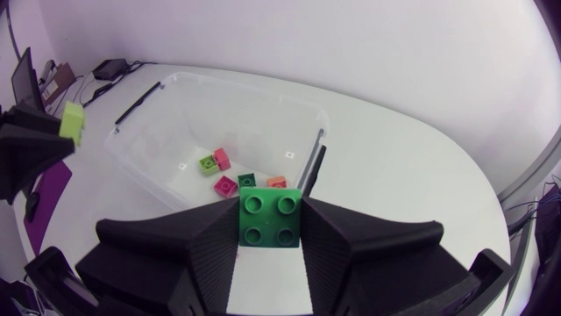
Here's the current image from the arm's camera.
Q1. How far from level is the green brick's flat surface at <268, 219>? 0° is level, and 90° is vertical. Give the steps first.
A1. Normal (right, down, forward): x=0.05, y=-0.05, z=-1.00
Up: x=0.03, y=-0.57, z=-0.82
Result: 32 degrees.

